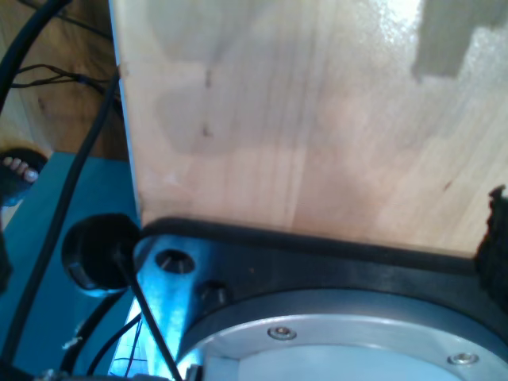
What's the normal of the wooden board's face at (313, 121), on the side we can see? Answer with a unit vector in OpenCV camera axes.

[-0.12, 0.69, -0.71]

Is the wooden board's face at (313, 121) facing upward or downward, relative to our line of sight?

down

